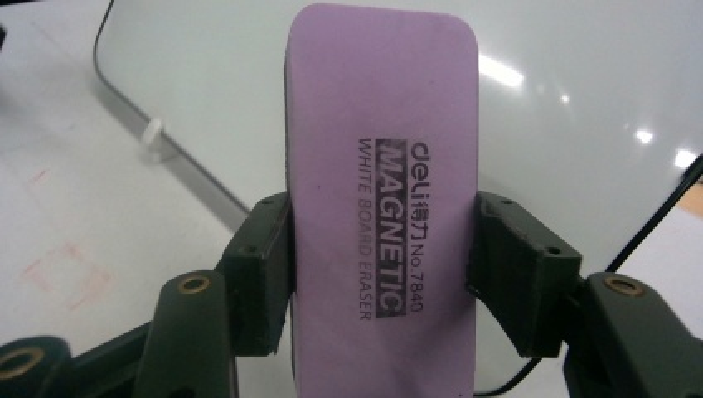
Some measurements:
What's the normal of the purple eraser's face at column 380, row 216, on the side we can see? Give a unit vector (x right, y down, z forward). x=0.11, y=0.06, z=-0.99
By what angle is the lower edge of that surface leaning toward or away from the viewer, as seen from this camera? Away by 6 deg
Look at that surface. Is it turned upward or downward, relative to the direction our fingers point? Up
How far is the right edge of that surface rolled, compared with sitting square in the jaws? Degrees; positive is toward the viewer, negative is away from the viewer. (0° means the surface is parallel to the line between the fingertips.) -6
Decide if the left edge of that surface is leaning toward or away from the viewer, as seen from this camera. Toward
